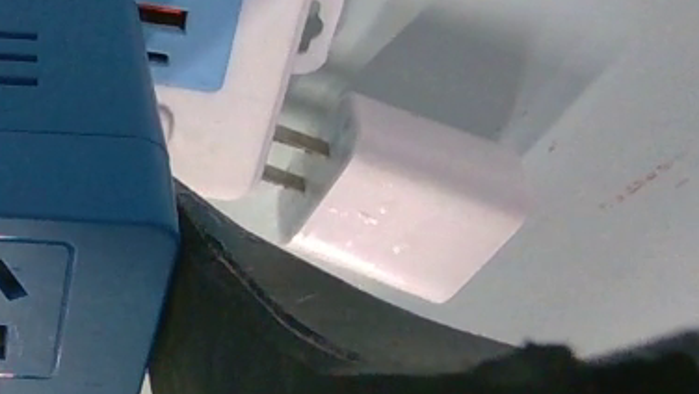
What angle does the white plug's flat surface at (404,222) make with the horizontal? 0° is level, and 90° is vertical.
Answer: 1°.
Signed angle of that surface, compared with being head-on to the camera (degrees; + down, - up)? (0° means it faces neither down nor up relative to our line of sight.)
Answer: 43
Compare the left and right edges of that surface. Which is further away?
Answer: Right.
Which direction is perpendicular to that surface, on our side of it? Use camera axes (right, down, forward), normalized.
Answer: [0.08, 0.65, -0.75]
